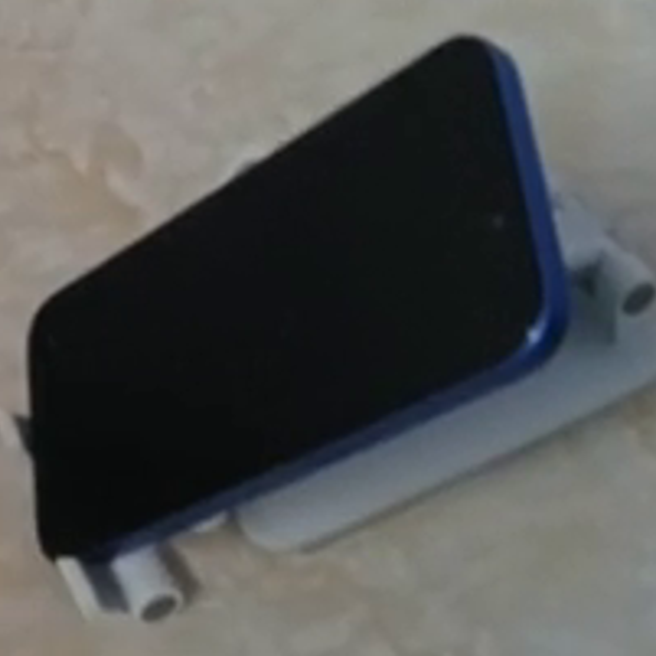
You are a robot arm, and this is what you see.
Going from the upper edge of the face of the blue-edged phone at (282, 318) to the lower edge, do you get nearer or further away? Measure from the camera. Nearer
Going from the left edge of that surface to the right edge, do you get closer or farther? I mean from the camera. Closer
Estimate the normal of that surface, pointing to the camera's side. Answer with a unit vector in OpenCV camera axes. (-0.68, -0.26, -0.69)
